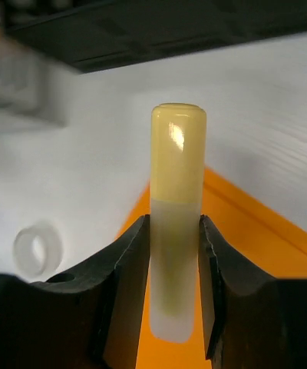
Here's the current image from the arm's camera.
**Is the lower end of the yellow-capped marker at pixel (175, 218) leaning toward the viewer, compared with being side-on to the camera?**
No.

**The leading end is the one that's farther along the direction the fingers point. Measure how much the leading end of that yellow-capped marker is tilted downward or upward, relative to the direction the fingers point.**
Up by 55 degrees.

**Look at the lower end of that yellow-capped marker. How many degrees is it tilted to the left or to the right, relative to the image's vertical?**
Left by 2 degrees.

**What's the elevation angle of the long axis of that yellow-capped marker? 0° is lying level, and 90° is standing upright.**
13 degrees.

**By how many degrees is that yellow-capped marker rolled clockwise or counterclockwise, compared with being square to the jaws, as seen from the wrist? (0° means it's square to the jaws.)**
CW by 3 degrees.

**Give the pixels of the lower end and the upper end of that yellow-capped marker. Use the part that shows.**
(171, 342) and (180, 103)

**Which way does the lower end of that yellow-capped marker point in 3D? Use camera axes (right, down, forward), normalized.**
(-0.02, 0.96, 0.27)

